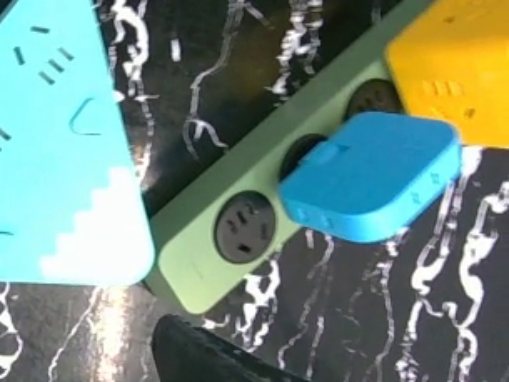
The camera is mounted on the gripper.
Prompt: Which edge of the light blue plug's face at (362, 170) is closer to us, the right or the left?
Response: right

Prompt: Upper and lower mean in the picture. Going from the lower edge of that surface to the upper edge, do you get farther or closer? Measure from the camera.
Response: farther

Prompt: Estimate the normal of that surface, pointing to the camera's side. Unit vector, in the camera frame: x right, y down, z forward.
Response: [-0.33, -0.73, -0.59]

